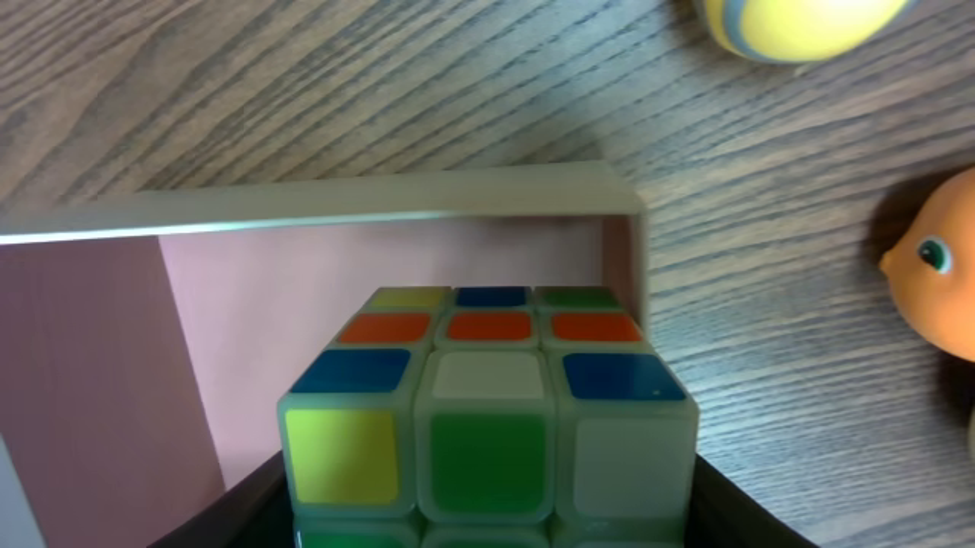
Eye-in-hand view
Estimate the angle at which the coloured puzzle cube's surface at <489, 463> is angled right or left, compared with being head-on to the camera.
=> Left by 2°
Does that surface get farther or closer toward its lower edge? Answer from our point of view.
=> Farther
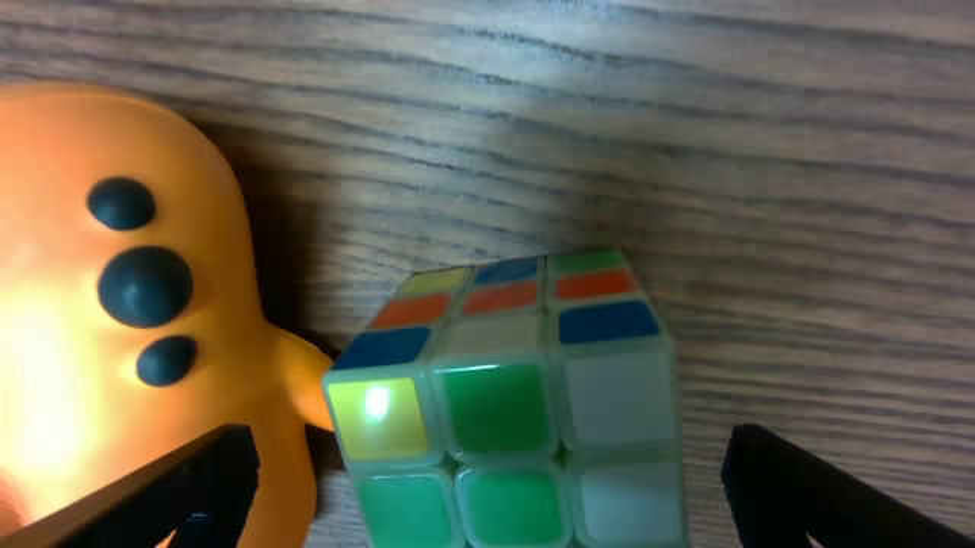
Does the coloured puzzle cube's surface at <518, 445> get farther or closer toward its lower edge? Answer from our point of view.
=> Farther
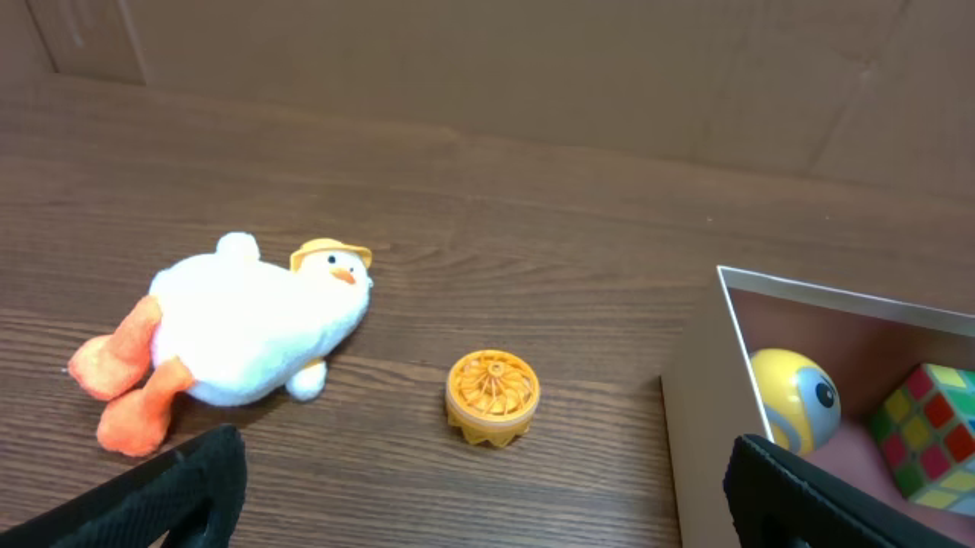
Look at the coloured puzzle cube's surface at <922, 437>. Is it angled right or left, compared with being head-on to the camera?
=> Left
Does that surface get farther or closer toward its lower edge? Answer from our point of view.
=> Closer
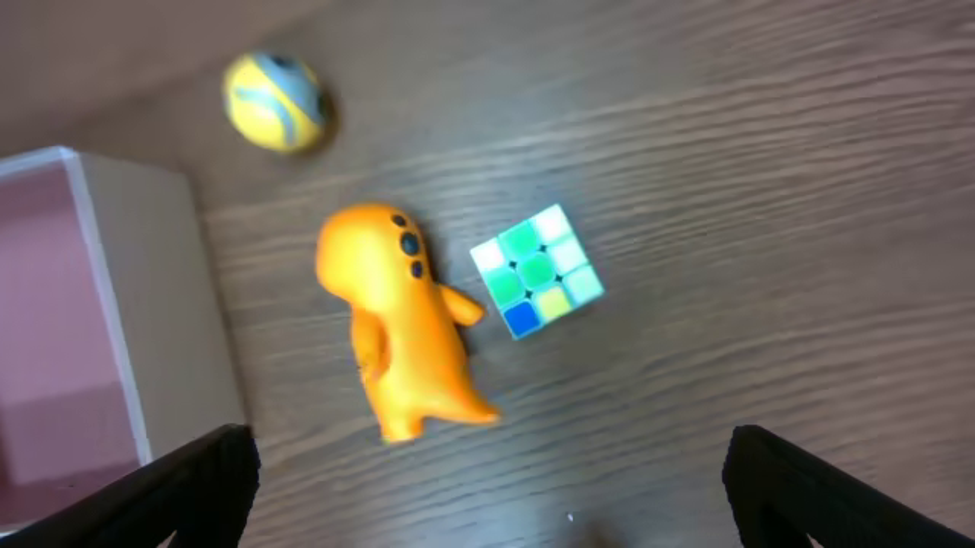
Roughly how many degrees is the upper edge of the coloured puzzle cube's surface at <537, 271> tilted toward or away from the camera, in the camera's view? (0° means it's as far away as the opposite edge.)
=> Toward the camera by 2°
